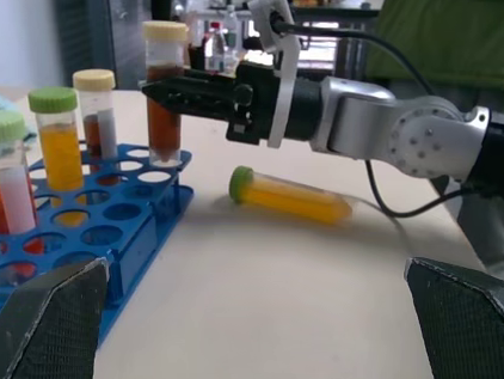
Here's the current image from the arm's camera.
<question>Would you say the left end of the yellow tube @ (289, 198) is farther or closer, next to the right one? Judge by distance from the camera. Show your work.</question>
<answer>Ends: left (229, 182); right (350, 213)
Axis, right to left (right, down, forward): x=-0.92, y=-0.24, z=0.32
Result: Farther</answer>
